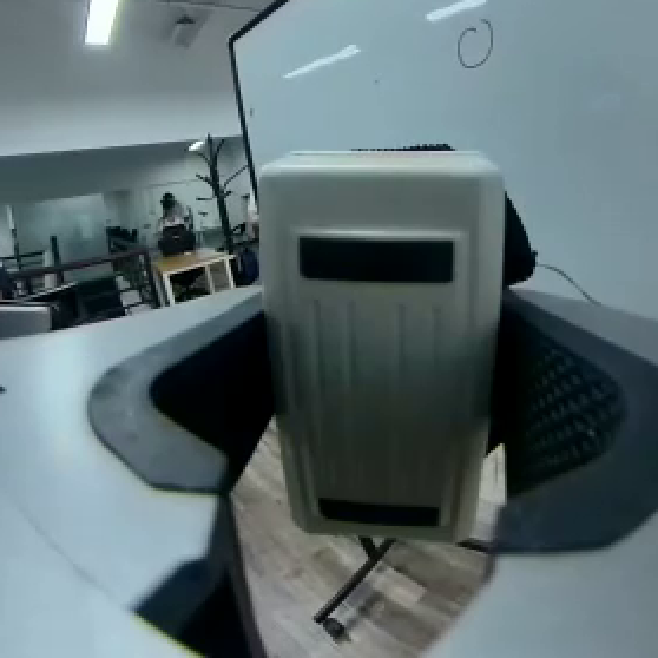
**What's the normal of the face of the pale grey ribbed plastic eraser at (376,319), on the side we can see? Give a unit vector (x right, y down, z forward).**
(-0.18, 0.49, -0.85)

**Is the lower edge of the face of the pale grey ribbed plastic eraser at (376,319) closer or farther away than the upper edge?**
farther away

